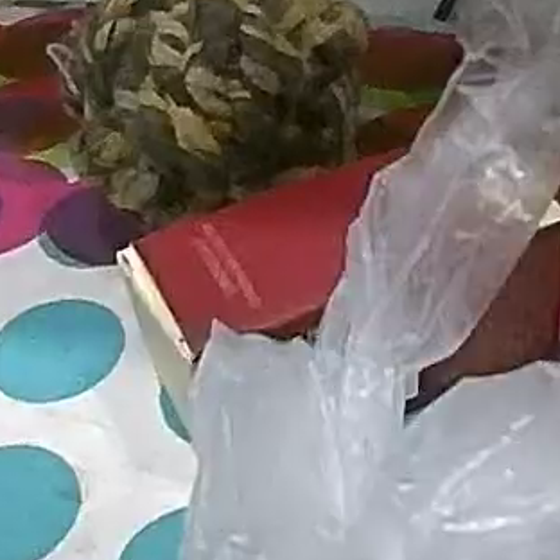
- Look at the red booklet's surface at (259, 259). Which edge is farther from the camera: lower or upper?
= upper
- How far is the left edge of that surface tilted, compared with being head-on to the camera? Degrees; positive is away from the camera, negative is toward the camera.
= 7
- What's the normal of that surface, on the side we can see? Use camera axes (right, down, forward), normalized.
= (-0.07, -0.74, -0.67)
